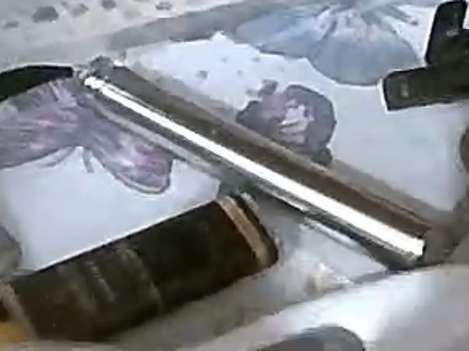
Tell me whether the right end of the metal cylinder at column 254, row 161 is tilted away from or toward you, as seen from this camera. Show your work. Ends: right column 429, row 248; left column 79, row 72
Axis, left to right (right, down, forward): x=0.85, y=0.44, z=-0.28
Result: Toward me.
